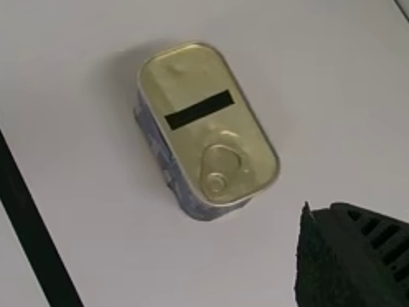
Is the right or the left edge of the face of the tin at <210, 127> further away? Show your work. Normal (right, down, forward): x=0.18, y=-0.33, z=-0.93
Result: The right edge.
